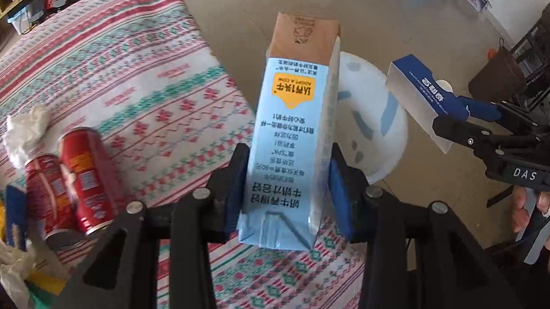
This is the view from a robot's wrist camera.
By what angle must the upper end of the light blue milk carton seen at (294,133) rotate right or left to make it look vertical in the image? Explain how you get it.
Ends: upper (306,15); lower (279,249)
Result: Turn it left by 7°

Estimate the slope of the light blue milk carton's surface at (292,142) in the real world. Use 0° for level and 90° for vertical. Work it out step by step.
Normal (right, down, forward): (-0.01, 0.01, -1.00)
Up: (0.23, -0.32, -0.92)
Result: 24°

